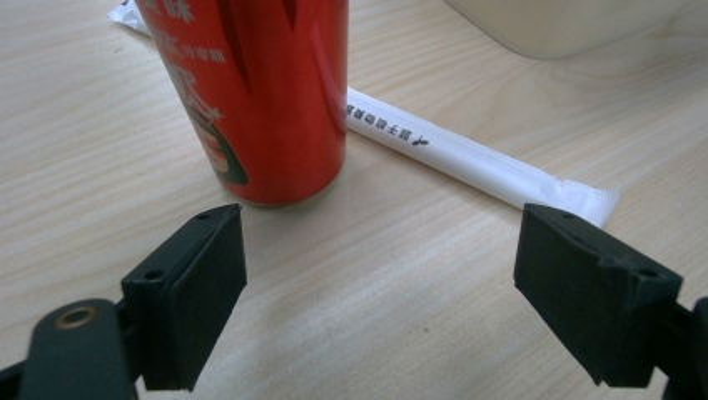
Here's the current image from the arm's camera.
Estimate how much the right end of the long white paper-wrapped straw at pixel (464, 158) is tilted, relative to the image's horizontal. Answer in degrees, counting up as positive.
-22
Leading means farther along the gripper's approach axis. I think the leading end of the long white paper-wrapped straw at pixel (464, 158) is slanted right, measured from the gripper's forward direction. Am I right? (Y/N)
N
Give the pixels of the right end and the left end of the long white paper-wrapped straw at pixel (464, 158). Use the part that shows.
(607, 217) and (341, 109)
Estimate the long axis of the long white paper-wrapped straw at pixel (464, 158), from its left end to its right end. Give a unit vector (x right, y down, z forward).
x=0.88, y=0.41, z=-0.22
